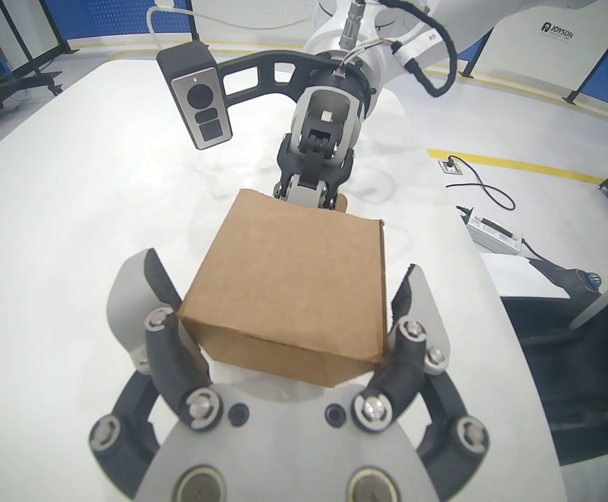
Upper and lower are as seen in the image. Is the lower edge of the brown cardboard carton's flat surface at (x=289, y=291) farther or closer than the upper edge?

closer

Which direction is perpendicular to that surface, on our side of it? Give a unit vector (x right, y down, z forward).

x=0.13, y=-0.57, z=-0.81

